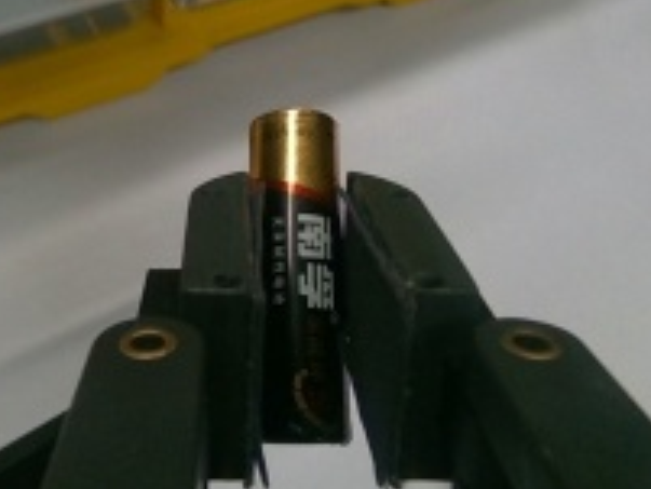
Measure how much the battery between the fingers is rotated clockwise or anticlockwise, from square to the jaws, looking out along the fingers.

anticlockwise by 2°

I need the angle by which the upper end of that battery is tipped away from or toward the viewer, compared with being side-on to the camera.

away by 8°

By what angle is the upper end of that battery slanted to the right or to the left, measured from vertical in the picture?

left by 3°

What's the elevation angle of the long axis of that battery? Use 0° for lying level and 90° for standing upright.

21°

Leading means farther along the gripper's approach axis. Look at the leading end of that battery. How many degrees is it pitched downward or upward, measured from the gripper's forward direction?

up by 58°

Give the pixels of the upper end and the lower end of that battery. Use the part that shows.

(289,110) and (307,442)

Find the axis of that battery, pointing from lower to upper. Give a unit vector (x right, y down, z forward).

(-0.06, -0.98, 0.17)

